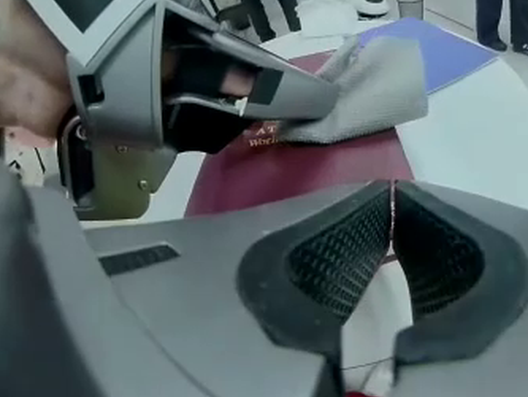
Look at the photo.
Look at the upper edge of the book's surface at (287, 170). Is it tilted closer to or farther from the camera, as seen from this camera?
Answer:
farther
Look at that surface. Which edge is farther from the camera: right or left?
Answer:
the left edge
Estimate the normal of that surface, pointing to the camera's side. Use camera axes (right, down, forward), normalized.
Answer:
[-0.42, -0.49, -0.76]
